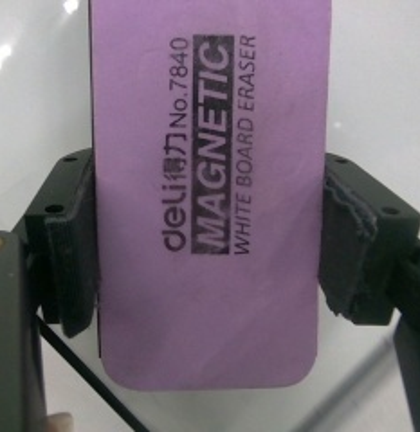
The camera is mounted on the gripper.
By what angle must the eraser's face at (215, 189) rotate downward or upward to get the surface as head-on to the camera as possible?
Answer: Turn it up by 1 deg.
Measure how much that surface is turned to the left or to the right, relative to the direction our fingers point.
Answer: Right by 1 deg.
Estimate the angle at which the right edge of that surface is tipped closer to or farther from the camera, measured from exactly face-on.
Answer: Farther by 7 deg.
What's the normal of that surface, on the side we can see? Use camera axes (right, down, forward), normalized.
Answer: [0.10, 0.09, -0.99]
